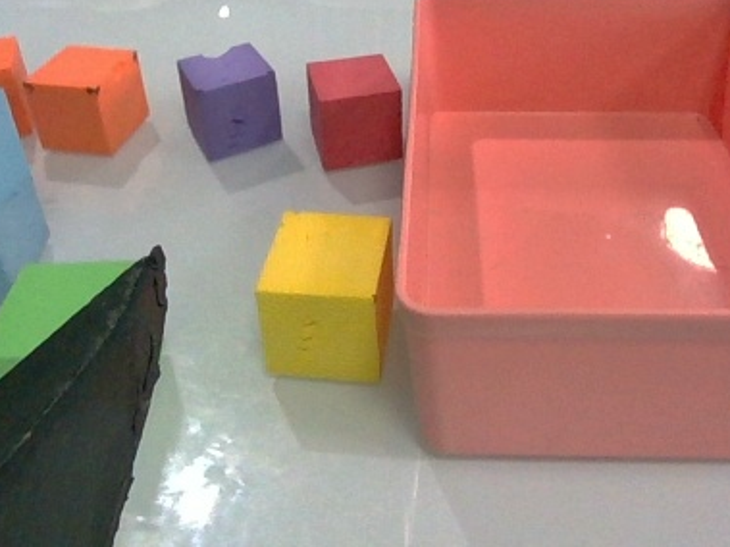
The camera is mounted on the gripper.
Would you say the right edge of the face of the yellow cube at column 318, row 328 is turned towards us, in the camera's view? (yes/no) Yes
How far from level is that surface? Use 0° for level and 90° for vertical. 88°
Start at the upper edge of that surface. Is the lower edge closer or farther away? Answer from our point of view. Farther away
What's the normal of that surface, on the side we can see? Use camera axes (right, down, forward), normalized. x=-0.14, y=0.71, z=-0.69
